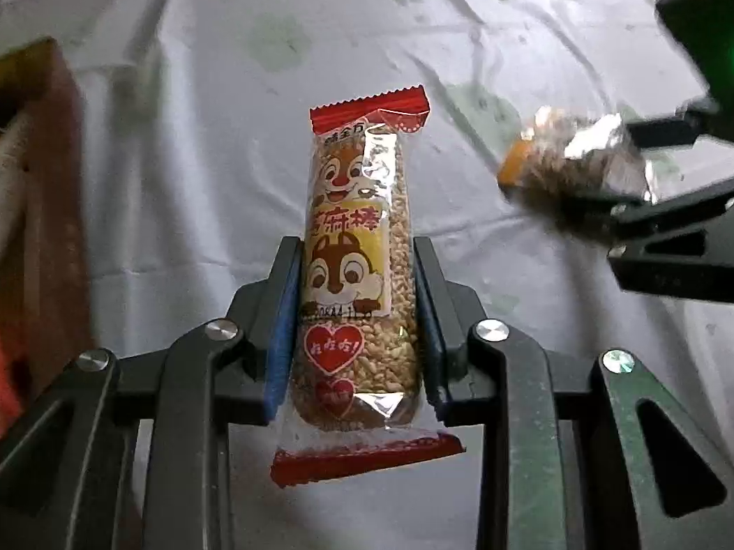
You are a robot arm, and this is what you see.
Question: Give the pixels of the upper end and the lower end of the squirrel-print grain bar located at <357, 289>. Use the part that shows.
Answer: <356, 84> and <357, 490>

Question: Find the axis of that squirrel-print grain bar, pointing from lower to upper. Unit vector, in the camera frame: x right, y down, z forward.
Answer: (-0.01, -0.91, 0.41)

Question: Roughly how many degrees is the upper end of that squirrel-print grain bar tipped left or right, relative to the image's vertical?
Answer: 0°

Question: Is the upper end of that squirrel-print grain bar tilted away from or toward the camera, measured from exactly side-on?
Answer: away from the camera

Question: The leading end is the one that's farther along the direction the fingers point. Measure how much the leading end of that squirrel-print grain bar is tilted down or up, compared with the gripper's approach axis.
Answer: up by 31°

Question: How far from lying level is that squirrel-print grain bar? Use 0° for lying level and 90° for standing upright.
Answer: 0°

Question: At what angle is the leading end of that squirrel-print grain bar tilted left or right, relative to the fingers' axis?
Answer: 0°

